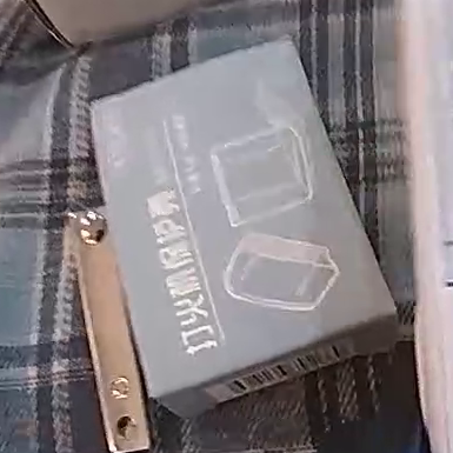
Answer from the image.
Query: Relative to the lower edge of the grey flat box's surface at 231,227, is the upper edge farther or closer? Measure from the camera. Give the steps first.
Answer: Normal (right, down, forward): [-0.24, -0.38, -0.89]
Result: farther
